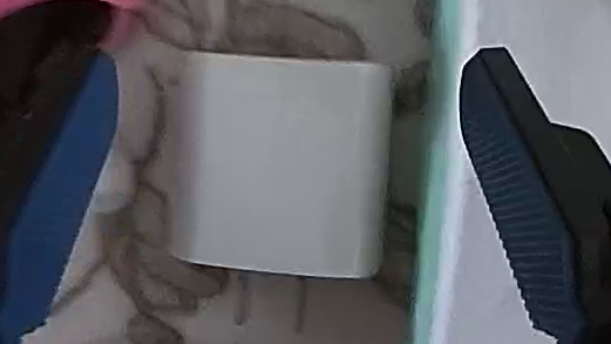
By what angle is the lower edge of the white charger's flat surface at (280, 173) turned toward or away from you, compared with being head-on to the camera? 5 deg away from me.
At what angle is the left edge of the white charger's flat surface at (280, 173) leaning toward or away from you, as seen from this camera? 6 deg away from me.
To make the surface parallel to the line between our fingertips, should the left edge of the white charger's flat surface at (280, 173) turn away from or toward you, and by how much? Turn it 7 deg toward me.
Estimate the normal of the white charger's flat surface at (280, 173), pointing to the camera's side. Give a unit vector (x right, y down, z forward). (-0.08, 0.09, -0.99)
